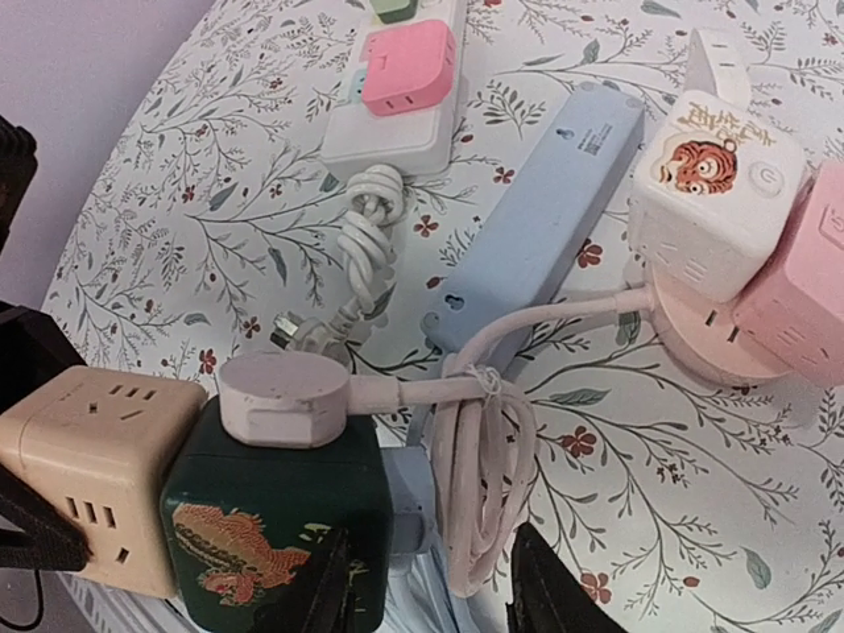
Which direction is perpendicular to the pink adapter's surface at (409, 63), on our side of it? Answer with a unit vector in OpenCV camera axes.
x=-0.45, y=-0.23, z=-0.86
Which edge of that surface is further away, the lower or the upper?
Upper
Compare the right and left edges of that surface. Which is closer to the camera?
Right
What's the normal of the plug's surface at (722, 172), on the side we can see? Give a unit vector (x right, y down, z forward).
x=-0.37, y=-0.24, z=-0.90
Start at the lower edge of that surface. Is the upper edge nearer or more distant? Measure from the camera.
More distant
